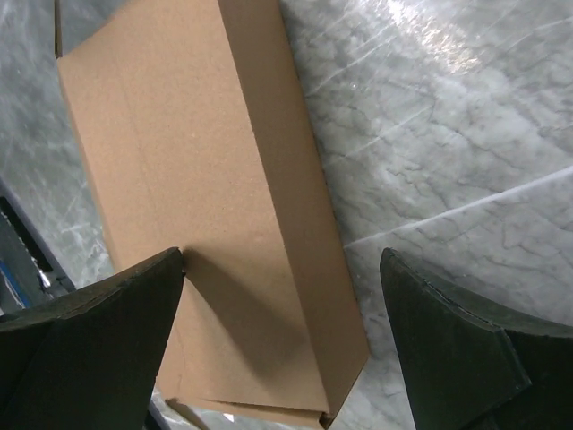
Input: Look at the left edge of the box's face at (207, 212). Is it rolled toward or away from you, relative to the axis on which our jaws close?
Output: away
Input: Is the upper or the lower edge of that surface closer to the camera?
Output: upper
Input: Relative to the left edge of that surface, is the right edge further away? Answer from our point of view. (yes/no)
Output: no
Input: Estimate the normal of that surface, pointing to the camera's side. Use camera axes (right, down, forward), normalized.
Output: x=-0.48, y=0.20, z=-0.85
